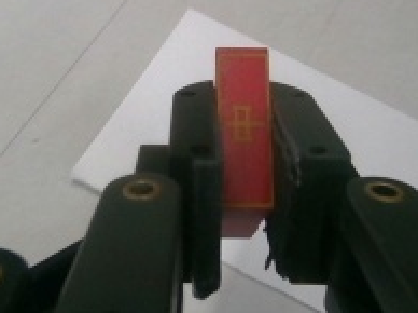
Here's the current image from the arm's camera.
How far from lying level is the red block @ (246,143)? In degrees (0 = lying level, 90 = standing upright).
9 degrees

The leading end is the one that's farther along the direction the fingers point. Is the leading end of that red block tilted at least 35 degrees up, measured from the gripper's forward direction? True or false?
true

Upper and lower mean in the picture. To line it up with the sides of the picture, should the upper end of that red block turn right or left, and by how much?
turn it 2 degrees right

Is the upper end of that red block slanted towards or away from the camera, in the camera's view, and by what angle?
17 degrees away

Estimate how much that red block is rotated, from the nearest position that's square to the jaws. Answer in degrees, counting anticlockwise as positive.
1

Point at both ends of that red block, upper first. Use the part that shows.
(242,48) and (249,236)

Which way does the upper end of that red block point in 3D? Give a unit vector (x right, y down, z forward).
(-0.01, -0.97, 0.25)

